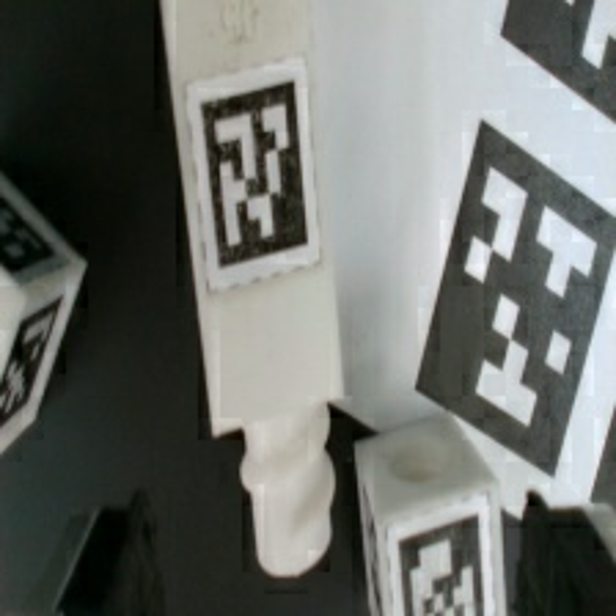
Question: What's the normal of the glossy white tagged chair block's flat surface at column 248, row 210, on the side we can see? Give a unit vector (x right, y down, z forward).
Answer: (0.06, 0.19, -0.98)

